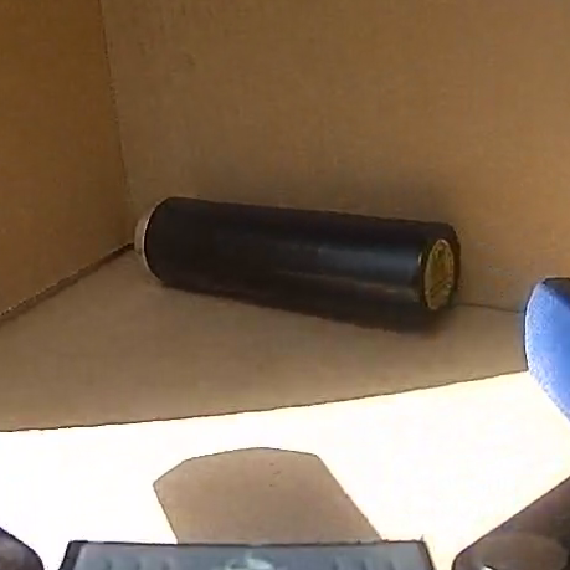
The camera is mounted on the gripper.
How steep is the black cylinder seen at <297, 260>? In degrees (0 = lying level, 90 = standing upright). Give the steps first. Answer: Ends: left <138, 230>; right <457, 287>
Axis, right to left (right, down, forward): [-0.86, -0.17, 0.48]
Up: [-0.51, 0.42, -0.76]
Result: 0 degrees.
